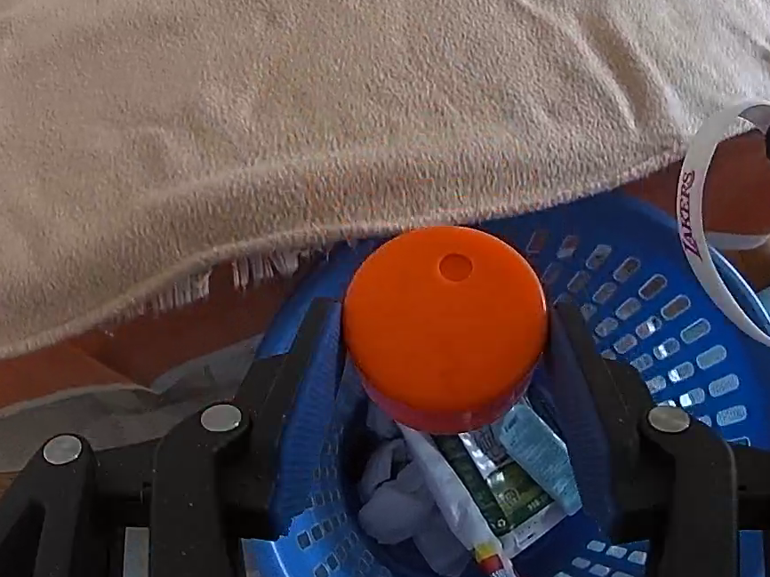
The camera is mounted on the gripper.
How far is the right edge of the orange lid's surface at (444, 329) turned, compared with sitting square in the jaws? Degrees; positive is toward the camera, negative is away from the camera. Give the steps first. Normal (right, down, forward): x=-0.11, y=-0.36, z=-0.93
Line between the fingertips: x=1.00, y=0.01, z=-0.09
Result: 2
